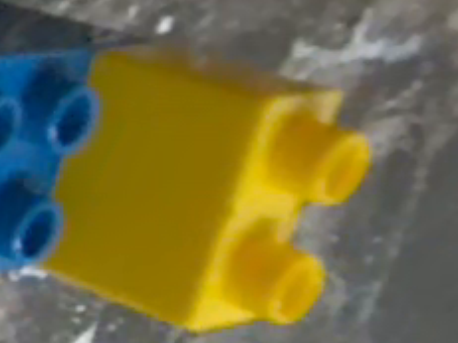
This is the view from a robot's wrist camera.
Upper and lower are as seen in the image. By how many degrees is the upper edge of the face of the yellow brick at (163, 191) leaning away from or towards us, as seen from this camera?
8° towards
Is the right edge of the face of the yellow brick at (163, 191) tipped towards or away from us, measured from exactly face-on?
towards
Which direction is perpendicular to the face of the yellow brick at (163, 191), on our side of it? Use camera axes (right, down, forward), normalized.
x=-0.39, y=0.13, z=-0.91
